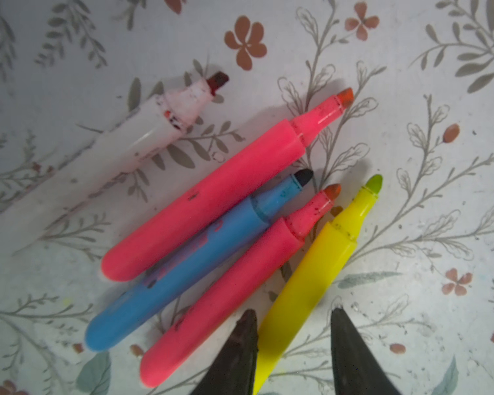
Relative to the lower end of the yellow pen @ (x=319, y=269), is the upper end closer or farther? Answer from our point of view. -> Closer.
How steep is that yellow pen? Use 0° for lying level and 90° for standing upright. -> 4 deg.
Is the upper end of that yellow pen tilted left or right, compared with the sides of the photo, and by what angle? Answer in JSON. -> {"direction": "right", "degrees": 33}
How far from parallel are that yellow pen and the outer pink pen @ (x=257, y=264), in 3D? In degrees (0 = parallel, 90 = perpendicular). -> 14 deg.
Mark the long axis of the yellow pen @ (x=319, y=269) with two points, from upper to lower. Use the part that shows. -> (x=380, y=175) and (x=244, y=383)
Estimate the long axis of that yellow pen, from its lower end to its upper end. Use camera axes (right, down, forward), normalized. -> x=0.51, y=-0.83, z=-0.22
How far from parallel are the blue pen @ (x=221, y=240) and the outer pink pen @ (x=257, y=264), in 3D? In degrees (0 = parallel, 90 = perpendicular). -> 7 deg.
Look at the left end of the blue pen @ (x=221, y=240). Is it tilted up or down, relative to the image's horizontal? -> Down.
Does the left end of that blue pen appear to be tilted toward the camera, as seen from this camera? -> No.
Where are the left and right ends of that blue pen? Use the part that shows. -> (x=86, y=345) and (x=311, y=170)
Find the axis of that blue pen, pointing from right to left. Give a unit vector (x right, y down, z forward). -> x=-0.76, y=0.58, z=0.27
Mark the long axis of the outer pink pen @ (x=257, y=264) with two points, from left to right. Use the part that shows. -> (x=139, y=378) and (x=339, y=184)
